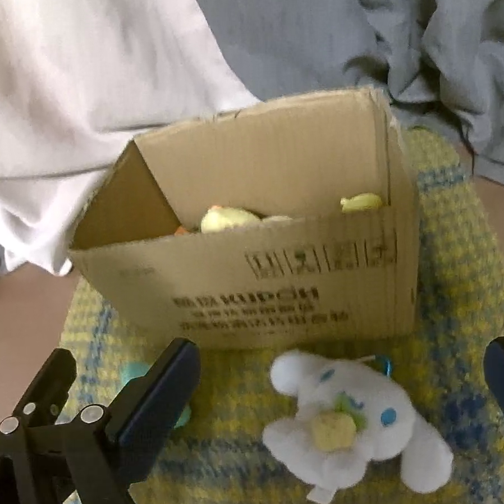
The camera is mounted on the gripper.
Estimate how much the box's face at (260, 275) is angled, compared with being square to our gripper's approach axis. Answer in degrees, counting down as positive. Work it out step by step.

Normal (right, down, forward): [-0.13, 0.77, -0.63]
Fingers: [0.24, -0.29, 0.93]
Result: 34

